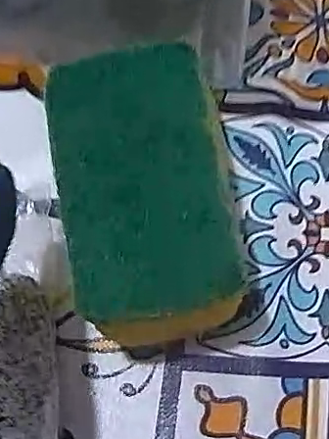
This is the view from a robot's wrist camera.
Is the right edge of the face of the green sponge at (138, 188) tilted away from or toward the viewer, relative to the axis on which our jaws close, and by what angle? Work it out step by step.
Normal (right, down, forward): [-0.11, -0.36, -0.93]
Line between the fingertips: [1.00, 0.00, -0.01]
Result: Toward by 6°

